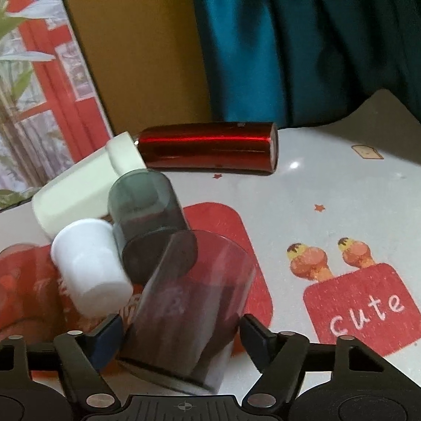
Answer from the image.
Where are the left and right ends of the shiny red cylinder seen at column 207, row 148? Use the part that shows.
column 137, row 151 and column 278, row 149

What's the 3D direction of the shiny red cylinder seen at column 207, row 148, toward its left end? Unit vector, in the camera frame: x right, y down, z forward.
(-0.93, -0.07, 0.37)

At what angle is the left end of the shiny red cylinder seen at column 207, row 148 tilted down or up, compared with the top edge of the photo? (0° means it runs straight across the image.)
down by 1°

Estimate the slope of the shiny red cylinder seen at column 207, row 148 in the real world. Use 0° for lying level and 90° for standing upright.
1°

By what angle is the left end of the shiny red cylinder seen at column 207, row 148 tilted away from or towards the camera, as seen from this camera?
away from the camera by 24°

